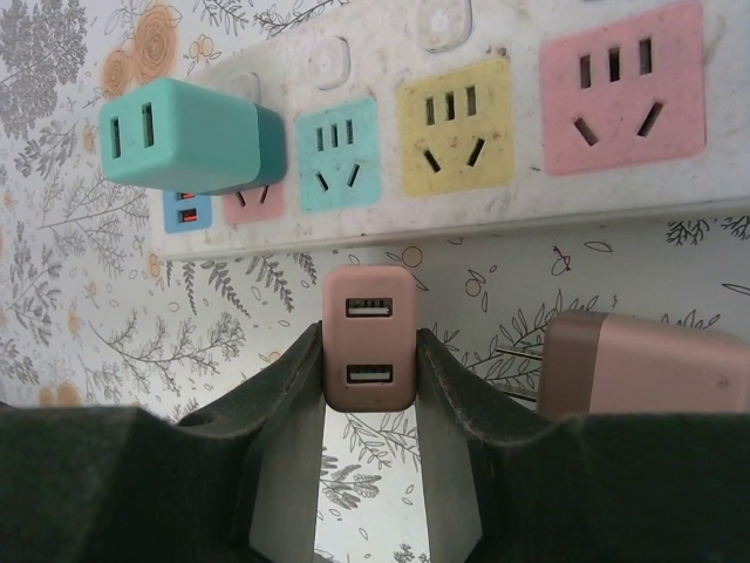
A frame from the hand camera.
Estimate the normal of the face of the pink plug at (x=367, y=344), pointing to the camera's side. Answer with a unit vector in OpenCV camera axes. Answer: (0.06, 0.08, -0.99)
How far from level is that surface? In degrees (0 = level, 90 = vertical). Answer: 37°
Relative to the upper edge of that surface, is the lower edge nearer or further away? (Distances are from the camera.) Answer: Further away
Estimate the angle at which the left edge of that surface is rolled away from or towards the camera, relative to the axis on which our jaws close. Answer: 4° towards
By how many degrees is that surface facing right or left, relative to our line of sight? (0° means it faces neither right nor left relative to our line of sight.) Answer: 3° right
